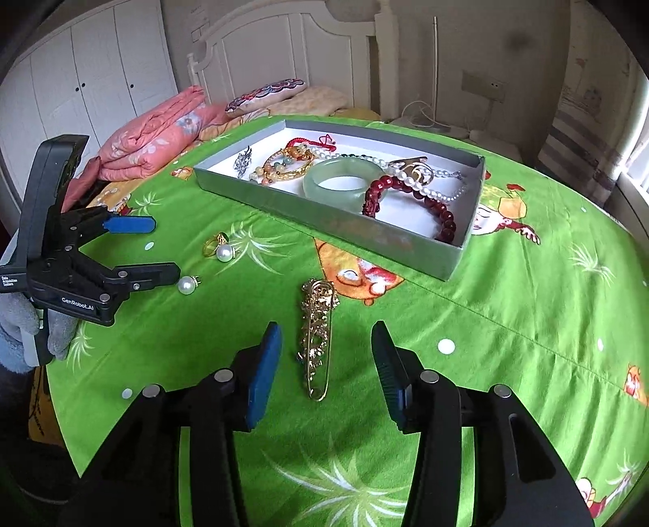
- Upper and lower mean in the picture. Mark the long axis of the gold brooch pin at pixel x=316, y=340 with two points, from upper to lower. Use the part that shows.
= x=321, y=279 and x=312, y=401
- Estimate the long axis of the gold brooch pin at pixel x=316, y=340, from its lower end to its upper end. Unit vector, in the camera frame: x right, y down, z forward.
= (0.06, -0.82, 0.56)
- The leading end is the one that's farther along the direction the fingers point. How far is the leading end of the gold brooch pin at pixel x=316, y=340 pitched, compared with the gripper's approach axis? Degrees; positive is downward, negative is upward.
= -42
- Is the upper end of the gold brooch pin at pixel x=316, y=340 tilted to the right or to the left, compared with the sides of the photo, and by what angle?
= right by 4 degrees
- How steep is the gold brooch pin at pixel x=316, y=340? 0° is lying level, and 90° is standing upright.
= 7 degrees
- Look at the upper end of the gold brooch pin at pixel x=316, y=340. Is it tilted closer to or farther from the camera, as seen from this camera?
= farther
